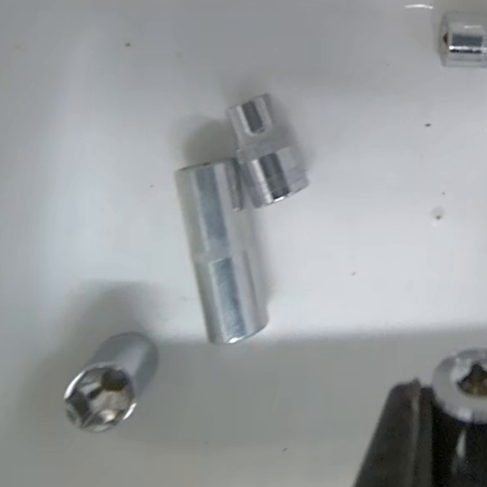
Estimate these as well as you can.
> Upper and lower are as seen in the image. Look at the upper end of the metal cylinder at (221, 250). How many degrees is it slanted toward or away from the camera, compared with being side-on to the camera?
11 degrees toward
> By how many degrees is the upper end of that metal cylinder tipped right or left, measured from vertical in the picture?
12 degrees left
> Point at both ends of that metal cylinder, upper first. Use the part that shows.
(203, 162) and (240, 340)
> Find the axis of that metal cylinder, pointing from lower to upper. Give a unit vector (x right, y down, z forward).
x=-0.24, y=-0.95, z=-0.19
